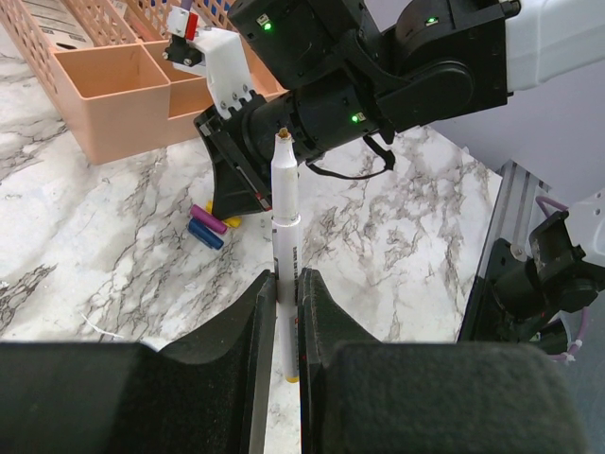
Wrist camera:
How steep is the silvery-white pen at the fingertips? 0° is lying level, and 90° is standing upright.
56°.
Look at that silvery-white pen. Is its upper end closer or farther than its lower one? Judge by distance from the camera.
Closer.
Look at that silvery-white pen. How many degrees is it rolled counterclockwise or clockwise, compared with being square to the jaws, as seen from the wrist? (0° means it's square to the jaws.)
0°.
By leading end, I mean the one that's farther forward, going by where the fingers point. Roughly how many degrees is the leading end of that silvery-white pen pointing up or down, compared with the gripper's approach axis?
69° up.
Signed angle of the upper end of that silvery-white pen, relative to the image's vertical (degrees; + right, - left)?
-1
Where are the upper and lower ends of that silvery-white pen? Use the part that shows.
<283, 128> and <289, 382>
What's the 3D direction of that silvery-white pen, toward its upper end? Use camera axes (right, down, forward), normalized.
x=0.00, y=-0.88, z=-0.47
